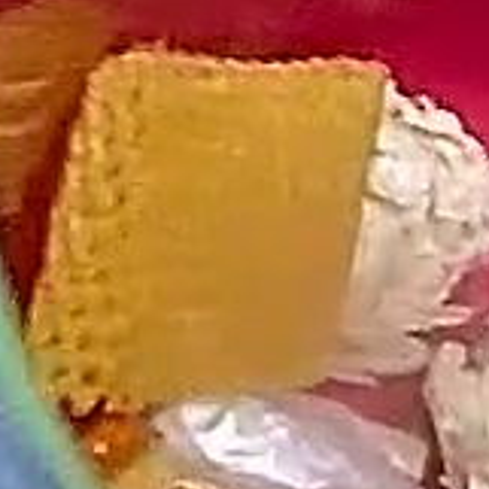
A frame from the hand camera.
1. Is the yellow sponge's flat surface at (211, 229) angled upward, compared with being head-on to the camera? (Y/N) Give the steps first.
Normal (right, down, forward): x=0.62, y=0.37, z=-0.69
Result: N
